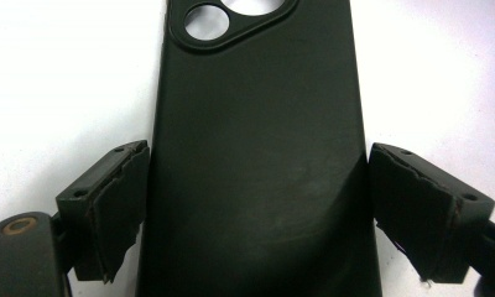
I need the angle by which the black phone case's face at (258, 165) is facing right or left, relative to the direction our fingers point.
0°
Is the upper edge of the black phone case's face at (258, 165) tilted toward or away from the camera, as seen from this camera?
Away from the camera
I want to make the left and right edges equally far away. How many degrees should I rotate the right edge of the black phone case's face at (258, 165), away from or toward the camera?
Turn it 6° toward the camera
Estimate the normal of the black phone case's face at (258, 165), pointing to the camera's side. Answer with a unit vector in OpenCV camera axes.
(0.06, -0.22, -0.97)
